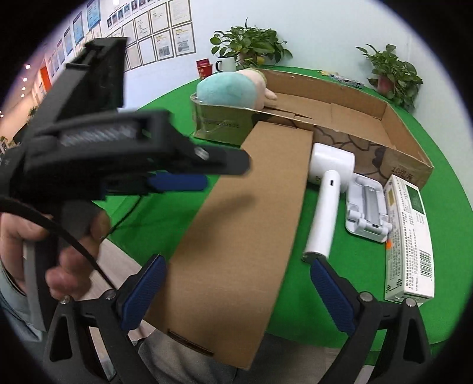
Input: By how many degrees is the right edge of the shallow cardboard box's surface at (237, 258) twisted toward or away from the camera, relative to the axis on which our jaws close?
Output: Toward by 2°
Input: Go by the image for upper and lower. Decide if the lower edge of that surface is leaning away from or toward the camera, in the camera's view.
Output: Toward
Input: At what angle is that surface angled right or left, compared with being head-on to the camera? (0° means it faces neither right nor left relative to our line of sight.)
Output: Left by 3°
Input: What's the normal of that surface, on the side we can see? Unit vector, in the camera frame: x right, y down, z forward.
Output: x=-0.05, y=-0.66, z=-0.75
